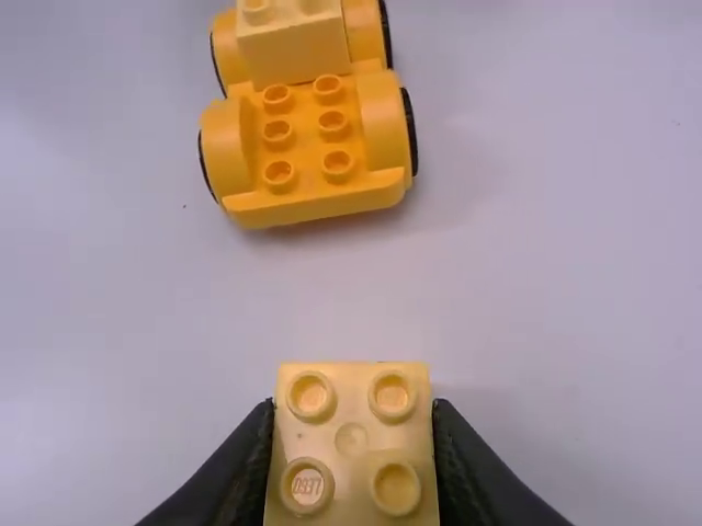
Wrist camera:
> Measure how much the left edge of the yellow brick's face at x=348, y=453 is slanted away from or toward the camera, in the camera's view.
away by 5 degrees
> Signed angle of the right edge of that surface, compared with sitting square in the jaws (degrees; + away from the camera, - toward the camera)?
-4
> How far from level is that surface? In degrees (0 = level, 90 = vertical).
3 degrees
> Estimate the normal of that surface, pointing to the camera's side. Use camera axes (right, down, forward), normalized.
(-0.08, -0.48, -0.88)
